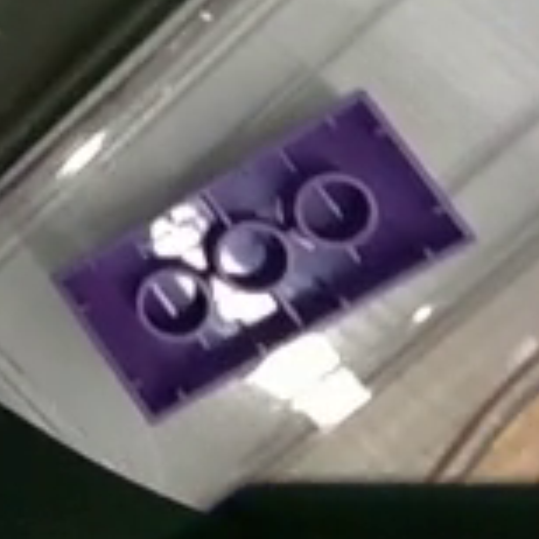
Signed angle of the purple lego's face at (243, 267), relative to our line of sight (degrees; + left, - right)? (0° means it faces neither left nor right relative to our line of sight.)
-9
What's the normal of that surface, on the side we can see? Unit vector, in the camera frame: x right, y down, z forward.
x=0.17, y=0.06, z=-0.98
